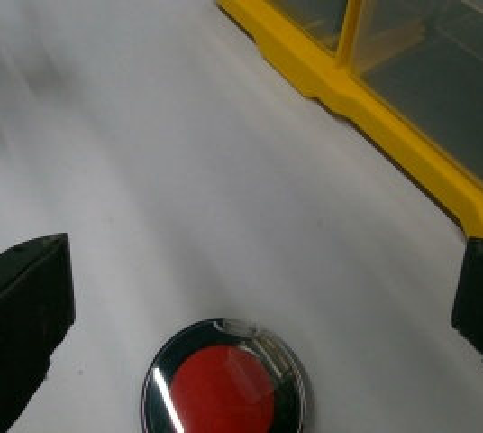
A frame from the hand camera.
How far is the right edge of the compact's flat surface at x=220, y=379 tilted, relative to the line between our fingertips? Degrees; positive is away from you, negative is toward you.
-3
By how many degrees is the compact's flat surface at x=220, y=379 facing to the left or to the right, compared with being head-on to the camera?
2 deg to the left.
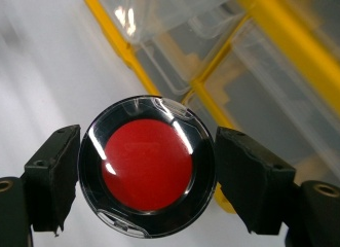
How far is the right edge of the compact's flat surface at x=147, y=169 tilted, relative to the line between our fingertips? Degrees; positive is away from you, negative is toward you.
1
